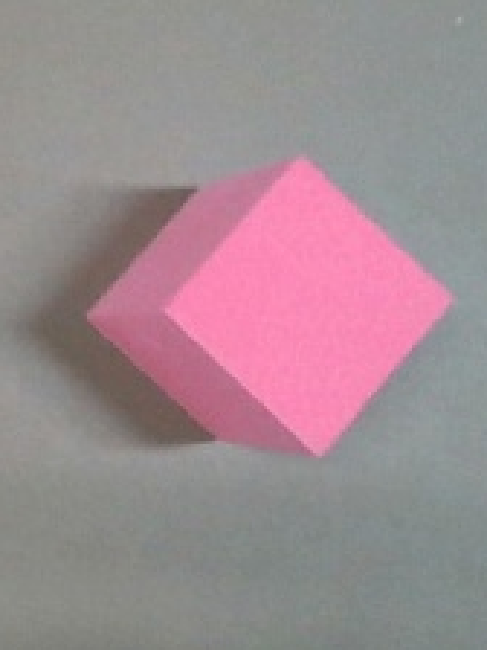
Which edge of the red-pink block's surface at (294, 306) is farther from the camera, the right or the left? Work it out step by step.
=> Normal (right, down, forward): x=0.44, y=-0.02, z=-0.90
Result: The right edge.
